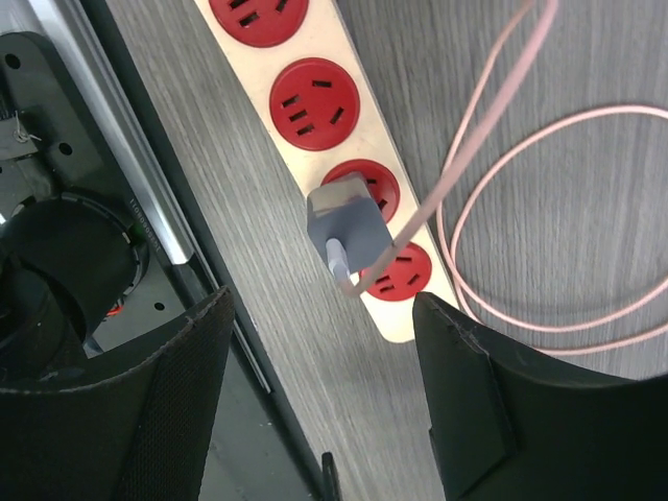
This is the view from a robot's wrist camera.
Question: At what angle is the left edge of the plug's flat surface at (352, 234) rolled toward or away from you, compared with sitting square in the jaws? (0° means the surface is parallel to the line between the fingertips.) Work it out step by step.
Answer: Normal (right, down, forward): [0.07, 0.45, -0.89]
Line between the fingertips: [1.00, 0.00, 0.01]
Result: Toward by 3 degrees.

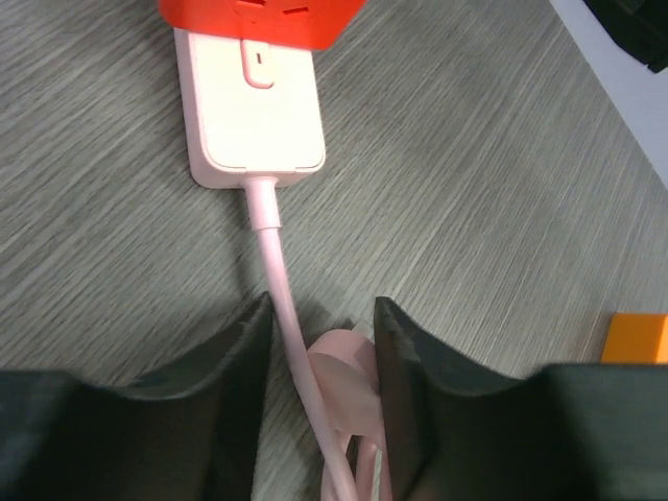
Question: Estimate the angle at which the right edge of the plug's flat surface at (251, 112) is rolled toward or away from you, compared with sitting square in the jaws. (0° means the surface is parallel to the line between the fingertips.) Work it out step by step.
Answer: Normal (right, down, forward): [0.48, -0.10, -0.87]
Line between the fingertips: [1.00, 0.00, 0.01]
Result: Away by 28 degrees.

